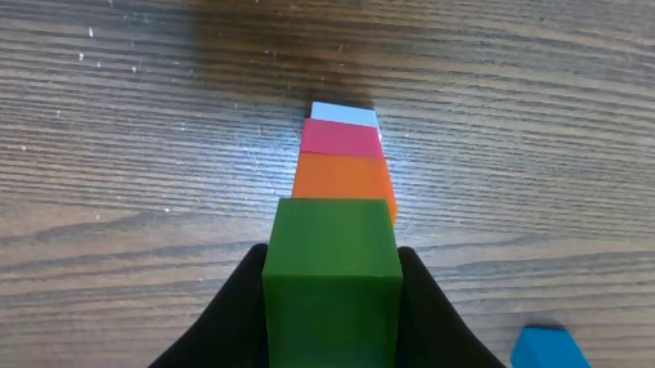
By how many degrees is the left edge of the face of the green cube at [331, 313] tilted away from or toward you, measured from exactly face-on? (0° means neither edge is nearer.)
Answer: toward me by 1°
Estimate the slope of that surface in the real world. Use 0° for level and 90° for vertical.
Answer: 3°
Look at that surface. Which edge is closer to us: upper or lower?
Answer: the upper edge
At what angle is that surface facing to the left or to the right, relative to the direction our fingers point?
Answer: to the right by 1°
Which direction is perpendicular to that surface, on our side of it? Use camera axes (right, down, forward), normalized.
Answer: [0.00, 0.42, -0.91]
